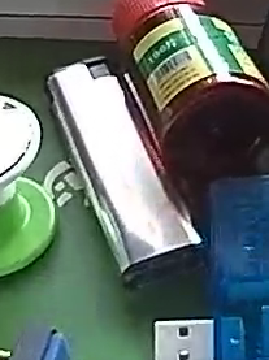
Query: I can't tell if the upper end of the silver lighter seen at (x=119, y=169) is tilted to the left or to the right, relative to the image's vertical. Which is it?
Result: To the left.
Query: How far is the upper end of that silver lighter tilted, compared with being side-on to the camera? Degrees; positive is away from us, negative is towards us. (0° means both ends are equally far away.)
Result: 44
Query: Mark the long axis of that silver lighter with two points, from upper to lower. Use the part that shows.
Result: (x=72, y=63) and (x=167, y=274)
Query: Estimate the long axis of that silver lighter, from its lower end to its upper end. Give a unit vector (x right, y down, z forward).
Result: x=-0.31, y=-0.68, z=0.67
